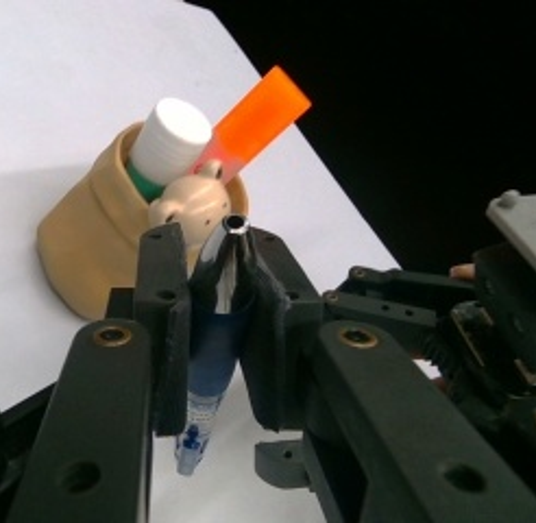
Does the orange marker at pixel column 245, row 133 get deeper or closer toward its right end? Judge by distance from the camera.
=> Closer.
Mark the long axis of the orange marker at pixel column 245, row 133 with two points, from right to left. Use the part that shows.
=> column 295, row 83 and column 198, row 179
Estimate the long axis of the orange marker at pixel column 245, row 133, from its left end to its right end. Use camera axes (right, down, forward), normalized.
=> x=0.73, y=-0.59, z=-0.33
